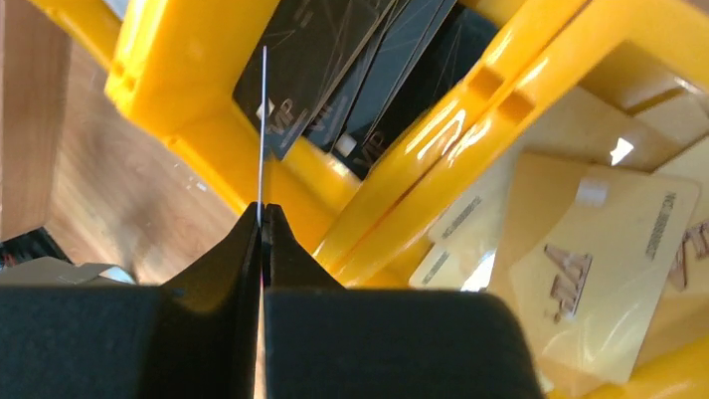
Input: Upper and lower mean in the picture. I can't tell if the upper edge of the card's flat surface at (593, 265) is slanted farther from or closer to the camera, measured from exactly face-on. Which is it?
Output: closer to the camera
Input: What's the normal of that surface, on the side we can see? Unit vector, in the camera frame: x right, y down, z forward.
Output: [-0.39, 0.33, -0.86]
